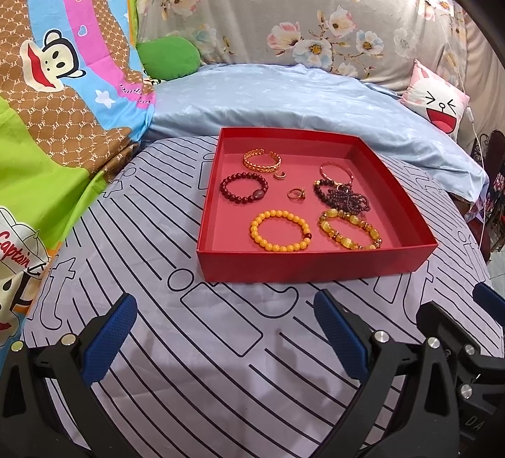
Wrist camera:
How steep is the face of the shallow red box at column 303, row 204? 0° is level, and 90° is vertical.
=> 1°
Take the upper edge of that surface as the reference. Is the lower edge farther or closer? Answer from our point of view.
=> Closer
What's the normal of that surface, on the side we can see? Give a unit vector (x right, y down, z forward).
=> [0.03, -0.67, -0.74]
